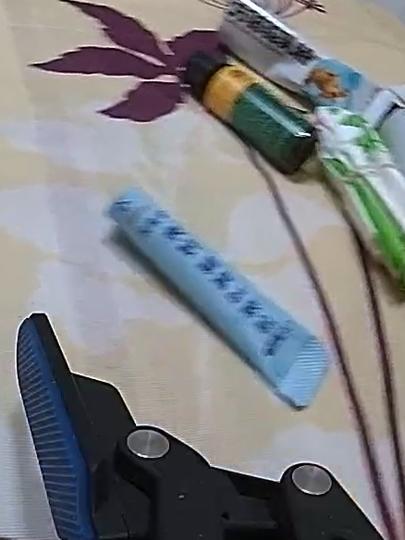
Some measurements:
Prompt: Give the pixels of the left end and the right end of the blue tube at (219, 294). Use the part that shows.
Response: (113, 201) and (321, 389)

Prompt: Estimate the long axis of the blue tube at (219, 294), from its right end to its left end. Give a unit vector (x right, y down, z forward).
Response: x=-0.76, y=-0.65, z=0.01

